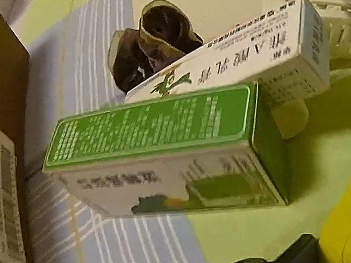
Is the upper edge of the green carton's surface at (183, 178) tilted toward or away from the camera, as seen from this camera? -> toward
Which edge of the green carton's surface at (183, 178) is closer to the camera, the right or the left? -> right
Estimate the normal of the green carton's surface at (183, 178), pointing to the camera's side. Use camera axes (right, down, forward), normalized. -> [-0.19, 0.82, -0.55]
